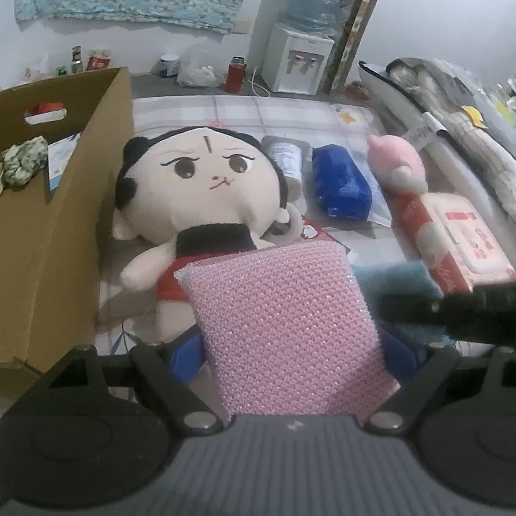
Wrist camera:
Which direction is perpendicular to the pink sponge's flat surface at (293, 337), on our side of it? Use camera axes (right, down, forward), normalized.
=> (-0.08, -0.32, -0.94)
